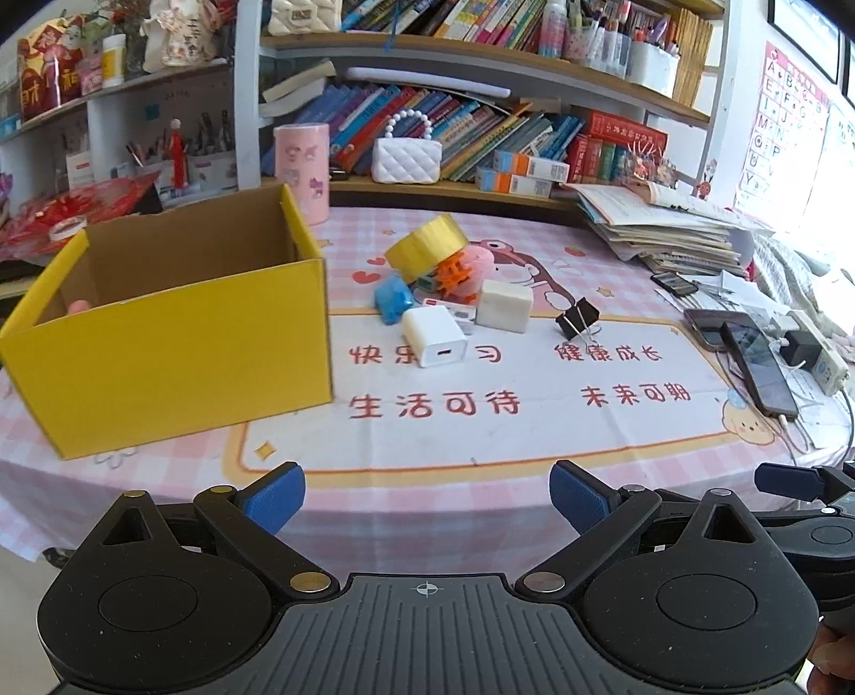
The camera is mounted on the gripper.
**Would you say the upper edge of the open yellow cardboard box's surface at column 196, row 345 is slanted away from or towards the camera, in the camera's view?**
towards

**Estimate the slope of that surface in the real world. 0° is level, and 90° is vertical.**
89°

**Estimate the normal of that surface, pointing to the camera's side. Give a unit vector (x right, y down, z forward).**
(0.42, 0.59, -0.70)

